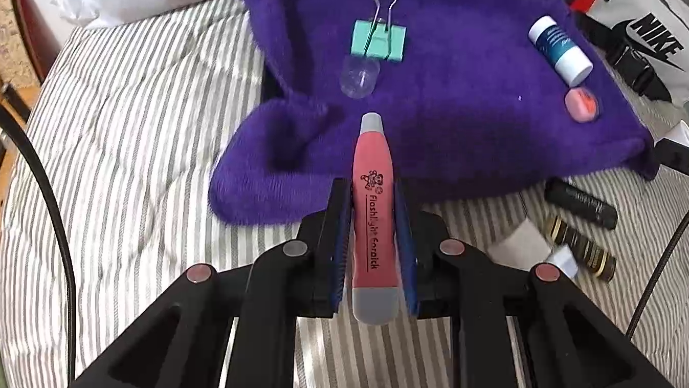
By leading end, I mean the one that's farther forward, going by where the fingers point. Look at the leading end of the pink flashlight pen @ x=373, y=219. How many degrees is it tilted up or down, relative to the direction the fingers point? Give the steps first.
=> Ends: upper x=370, y=112; lower x=376, y=324
Axis, lower to upper (right, down, forward): (0.01, -0.96, 0.29)
Fingers: (0.06, -0.52, 0.85)
Result: 42° up
